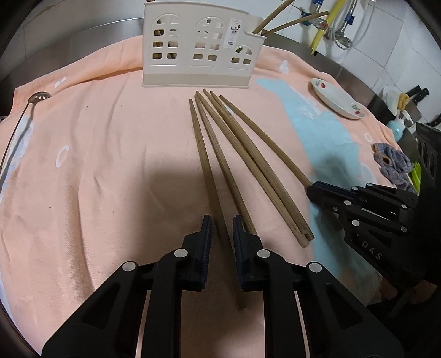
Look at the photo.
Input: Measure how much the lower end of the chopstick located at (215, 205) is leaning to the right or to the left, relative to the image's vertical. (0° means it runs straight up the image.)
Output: 14 degrees to the right.
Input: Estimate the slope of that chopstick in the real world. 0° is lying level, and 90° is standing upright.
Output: 0 degrees.
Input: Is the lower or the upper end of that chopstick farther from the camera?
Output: The upper end.
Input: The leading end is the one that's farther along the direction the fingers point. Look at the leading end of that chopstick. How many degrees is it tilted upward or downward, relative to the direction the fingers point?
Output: 43 degrees upward.
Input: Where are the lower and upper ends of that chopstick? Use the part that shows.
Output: (243, 308) and (190, 99)
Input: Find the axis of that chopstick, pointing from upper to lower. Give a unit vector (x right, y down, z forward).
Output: (0.24, 0.83, -0.50)
